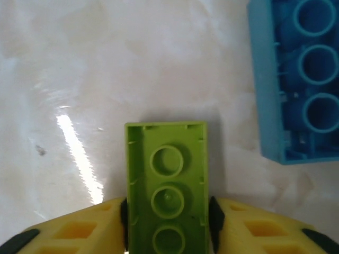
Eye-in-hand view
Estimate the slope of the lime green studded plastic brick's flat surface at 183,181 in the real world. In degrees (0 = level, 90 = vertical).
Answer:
1 degree
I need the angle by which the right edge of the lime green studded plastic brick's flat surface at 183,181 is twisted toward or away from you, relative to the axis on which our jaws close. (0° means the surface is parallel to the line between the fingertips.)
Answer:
4 degrees toward me
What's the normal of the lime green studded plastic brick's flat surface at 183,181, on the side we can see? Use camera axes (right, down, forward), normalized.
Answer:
x=-0.07, y=-0.01, z=-1.00
